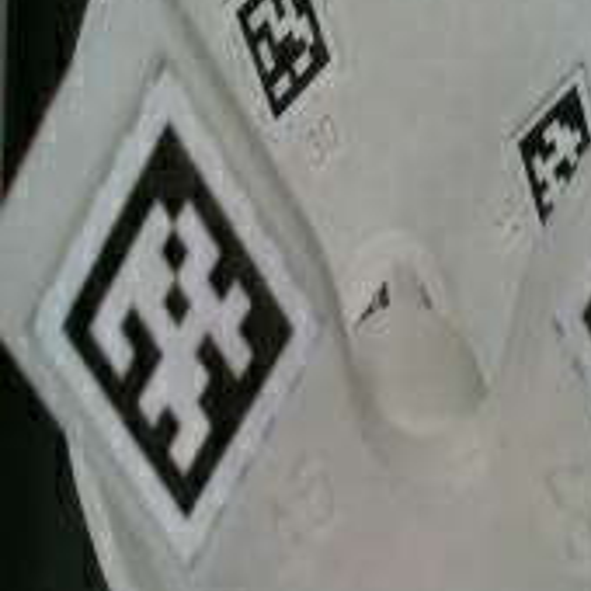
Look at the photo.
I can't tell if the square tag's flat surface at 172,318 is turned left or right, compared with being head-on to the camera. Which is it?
left
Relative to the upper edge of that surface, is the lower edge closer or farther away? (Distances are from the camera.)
farther away
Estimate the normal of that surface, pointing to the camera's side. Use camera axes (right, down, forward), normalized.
x=-0.10, y=0.23, z=-0.97
